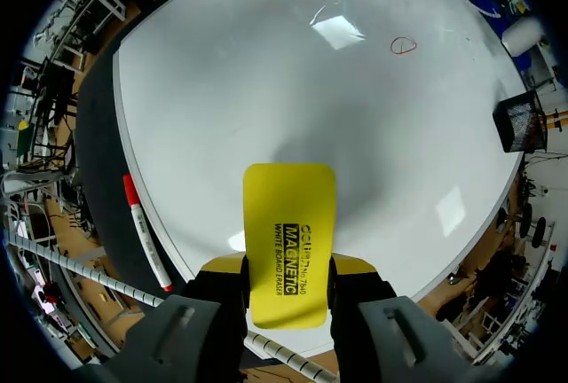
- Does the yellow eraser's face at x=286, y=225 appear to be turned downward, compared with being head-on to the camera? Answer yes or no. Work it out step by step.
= Normal (right, down, forward): [0.00, 0.11, -0.99]
Result: yes
